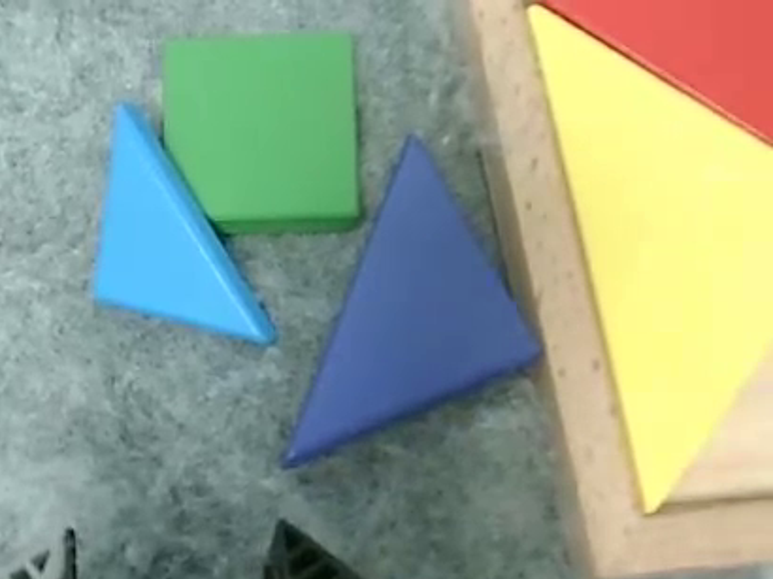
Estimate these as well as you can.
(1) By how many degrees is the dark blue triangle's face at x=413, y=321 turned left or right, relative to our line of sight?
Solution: 11 deg right
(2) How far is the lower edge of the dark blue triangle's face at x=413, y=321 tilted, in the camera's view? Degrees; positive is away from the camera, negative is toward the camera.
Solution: -22
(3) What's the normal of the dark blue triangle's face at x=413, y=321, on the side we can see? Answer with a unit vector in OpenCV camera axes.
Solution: [0.15, -0.40, -0.90]
